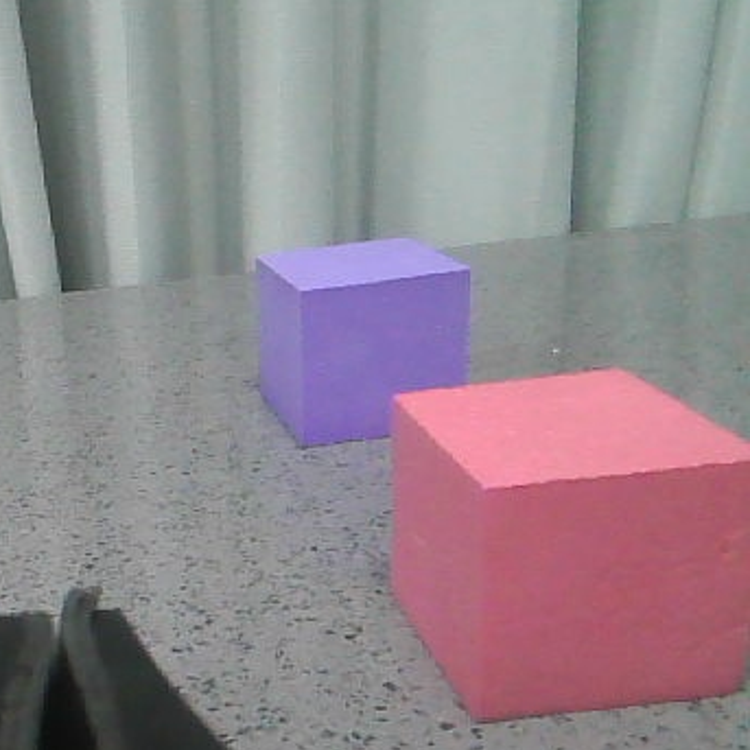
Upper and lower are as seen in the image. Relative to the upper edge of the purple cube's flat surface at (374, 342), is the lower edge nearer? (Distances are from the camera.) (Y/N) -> N
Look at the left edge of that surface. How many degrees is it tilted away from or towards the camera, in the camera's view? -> 21 degrees towards the camera
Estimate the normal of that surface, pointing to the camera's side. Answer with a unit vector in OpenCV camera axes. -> x=0.35, y=0.30, z=-0.89
